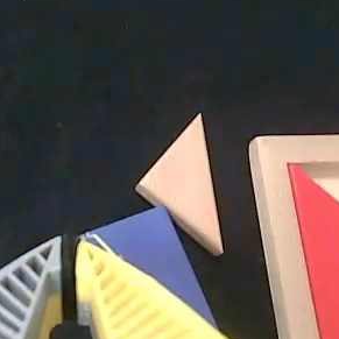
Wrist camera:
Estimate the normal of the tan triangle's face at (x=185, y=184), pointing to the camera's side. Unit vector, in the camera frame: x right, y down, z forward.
x=0.26, y=-0.32, z=-0.91
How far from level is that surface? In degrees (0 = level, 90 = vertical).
1°
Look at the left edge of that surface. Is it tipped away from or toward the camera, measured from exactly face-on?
toward
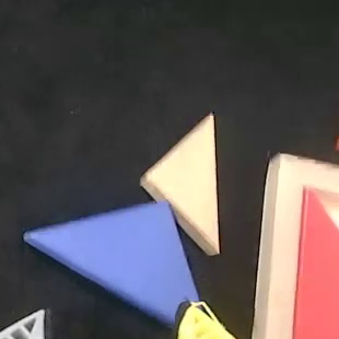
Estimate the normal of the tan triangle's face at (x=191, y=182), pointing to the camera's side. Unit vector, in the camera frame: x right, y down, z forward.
x=0.35, y=-0.34, z=-0.87
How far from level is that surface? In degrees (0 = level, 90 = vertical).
1°
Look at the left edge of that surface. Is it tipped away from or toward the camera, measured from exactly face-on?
toward
